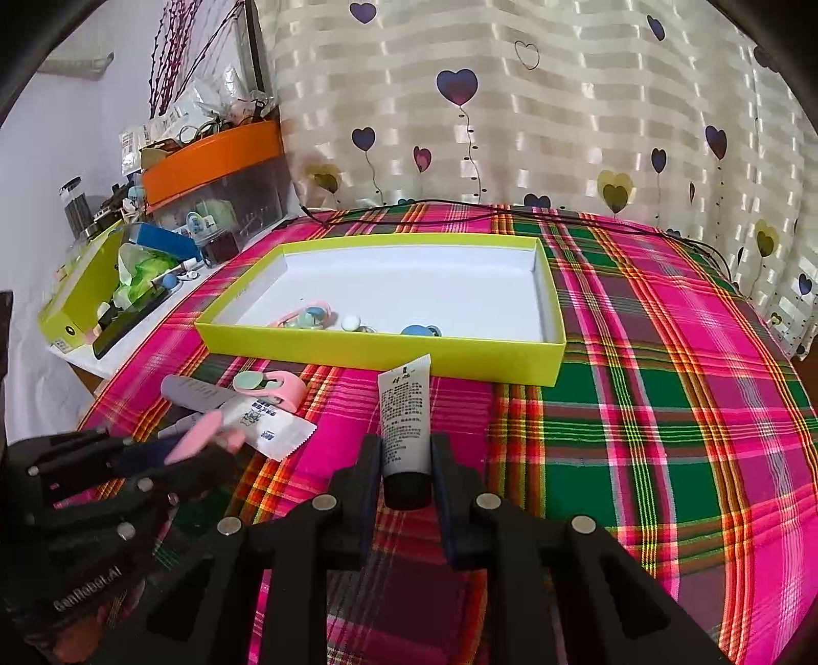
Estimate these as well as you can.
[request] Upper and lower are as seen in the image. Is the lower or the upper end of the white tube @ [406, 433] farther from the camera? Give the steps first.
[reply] Ends: upper [405, 355]; lower [407, 510]
Axis, lower to upper (right, down, forward): x=-0.02, y=-0.63, z=0.78
Result: Upper.
